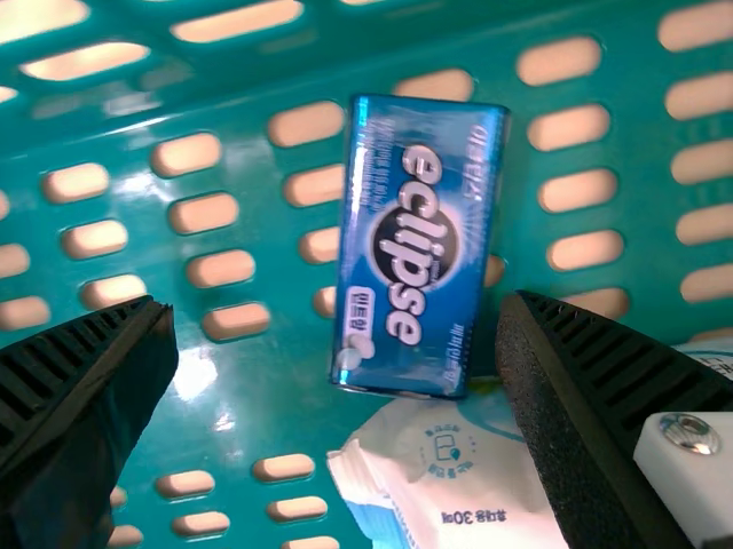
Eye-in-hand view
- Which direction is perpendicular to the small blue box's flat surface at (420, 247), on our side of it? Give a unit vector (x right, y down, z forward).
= [-0.10, 0.26, -0.96]
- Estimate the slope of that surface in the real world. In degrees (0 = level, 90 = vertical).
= 2 degrees
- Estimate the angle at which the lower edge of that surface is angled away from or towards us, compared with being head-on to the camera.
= Away from us by 11 degrees
